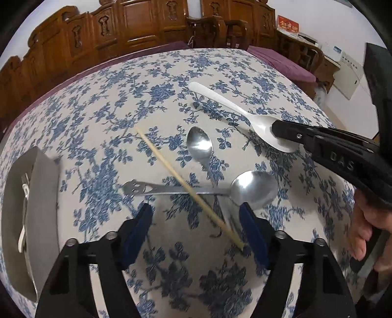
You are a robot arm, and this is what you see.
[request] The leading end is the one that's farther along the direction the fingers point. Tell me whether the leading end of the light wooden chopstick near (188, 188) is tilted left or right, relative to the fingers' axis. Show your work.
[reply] Ends: upper (135, 126); lower (244, 247)
Axis, lower to upper (right, down, forward): (-0.66, -0.66, 0.37)
Fingers: (-0.01, -0.22, 0.98)
Result: Left
